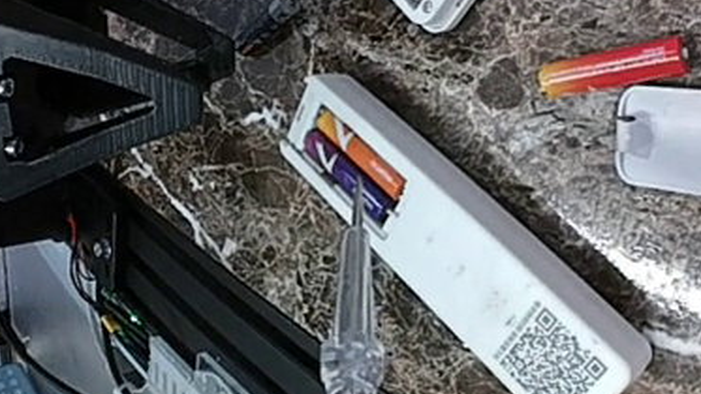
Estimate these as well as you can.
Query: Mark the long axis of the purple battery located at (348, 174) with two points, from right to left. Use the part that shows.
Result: (389, 211) and (306, 136)
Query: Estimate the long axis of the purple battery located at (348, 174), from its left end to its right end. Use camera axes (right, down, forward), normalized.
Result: [0.63, 0.59, -0.50]
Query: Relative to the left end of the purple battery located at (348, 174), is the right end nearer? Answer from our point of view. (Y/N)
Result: Y
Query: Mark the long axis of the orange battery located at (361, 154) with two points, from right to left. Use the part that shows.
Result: (402, 194) and (319, 114)
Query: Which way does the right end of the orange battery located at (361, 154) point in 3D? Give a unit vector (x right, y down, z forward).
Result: [0.61, 0.63, -0.48]
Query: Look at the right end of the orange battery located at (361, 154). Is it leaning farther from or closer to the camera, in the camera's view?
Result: closer to the camera
